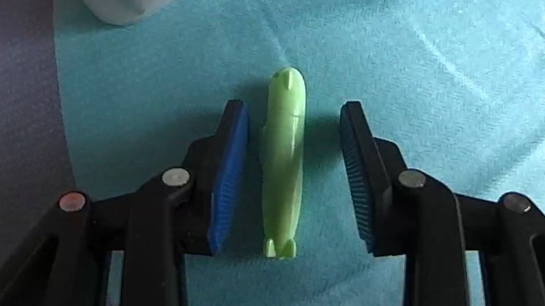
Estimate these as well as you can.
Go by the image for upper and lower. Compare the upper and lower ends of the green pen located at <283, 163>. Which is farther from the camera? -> The upper end.
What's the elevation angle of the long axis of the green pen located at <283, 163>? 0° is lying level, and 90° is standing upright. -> 2 degrees.
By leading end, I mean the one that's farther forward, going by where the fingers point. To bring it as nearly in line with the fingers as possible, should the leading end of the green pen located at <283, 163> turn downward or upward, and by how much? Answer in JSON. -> {"turn": "down", "degrees": 44}
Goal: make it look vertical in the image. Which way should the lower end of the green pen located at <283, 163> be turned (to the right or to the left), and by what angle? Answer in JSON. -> {"turn": "right", "degrees": 3}
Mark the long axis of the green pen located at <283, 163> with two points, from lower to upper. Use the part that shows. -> <278, 259> and <289, 67>
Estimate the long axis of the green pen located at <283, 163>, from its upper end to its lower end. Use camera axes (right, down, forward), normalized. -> (-0.07, 0.98, -0.16)
